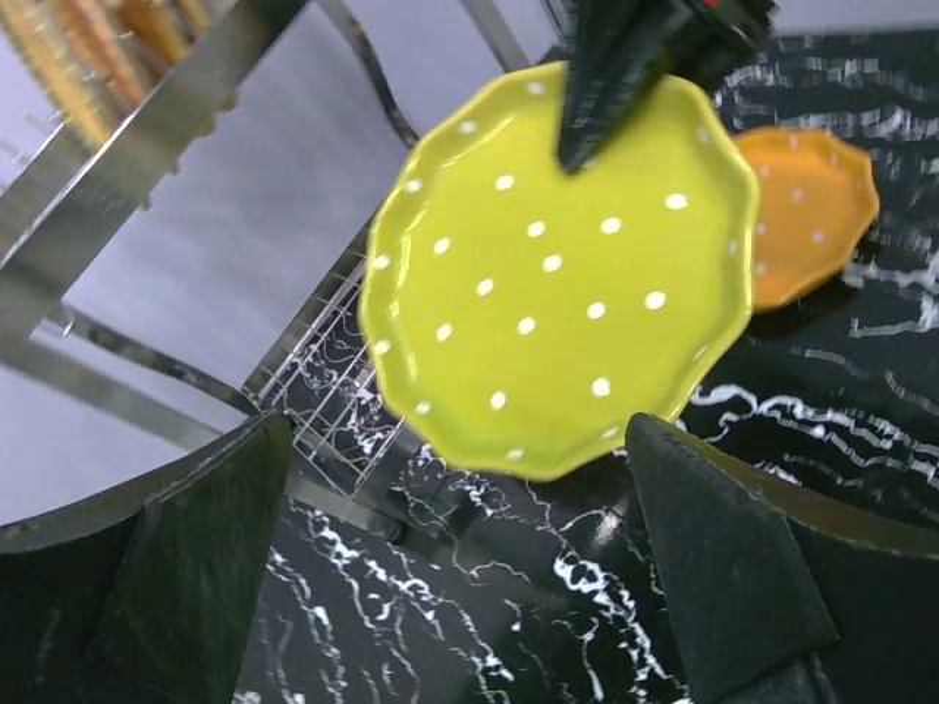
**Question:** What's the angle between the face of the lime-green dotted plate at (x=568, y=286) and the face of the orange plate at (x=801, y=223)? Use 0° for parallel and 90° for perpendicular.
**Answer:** 23°

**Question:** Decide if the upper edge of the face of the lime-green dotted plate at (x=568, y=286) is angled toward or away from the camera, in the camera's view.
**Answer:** Away

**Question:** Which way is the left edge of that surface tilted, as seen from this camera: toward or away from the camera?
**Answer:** Away

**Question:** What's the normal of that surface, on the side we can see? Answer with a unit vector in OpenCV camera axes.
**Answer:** [-0.57, -0.16, -0.81]

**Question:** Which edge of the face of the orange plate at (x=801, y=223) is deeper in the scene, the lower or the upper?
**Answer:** Upper

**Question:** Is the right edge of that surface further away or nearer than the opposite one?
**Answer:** Nearer

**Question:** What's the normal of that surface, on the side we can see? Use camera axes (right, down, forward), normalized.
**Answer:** [-0.57, -0.51, -0.64]

